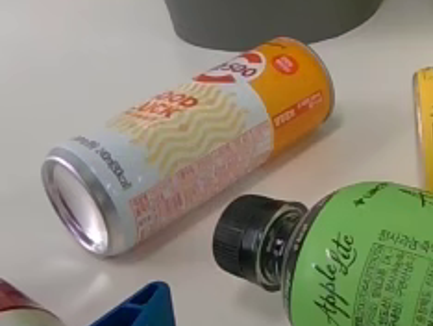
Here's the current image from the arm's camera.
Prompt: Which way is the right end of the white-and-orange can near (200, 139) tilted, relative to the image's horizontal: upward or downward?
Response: up

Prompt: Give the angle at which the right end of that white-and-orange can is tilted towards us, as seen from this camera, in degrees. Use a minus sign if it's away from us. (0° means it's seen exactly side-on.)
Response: -30

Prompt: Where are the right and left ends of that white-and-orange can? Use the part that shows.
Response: (324, 66) and (62, 220)

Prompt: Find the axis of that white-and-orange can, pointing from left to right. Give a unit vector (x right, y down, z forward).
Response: (0.73, -0.47, 0.49)

